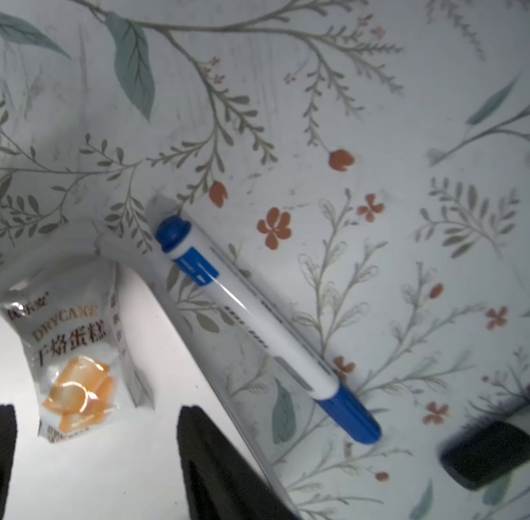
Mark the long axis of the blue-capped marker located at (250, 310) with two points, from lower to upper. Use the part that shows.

(377, 441) and (164, 220)

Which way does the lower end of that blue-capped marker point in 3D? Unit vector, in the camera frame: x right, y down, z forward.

[0.55, 0.65, 0.52]

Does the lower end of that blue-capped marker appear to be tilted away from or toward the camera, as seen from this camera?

away

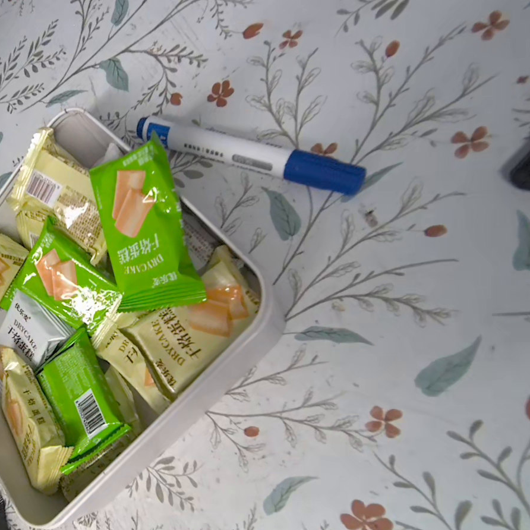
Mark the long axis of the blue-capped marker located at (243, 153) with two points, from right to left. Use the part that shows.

(362, 184) and (137, 125)

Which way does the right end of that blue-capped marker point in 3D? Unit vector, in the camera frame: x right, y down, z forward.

[0.89, 0.38, -0.25]

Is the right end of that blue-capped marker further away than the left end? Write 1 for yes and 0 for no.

0

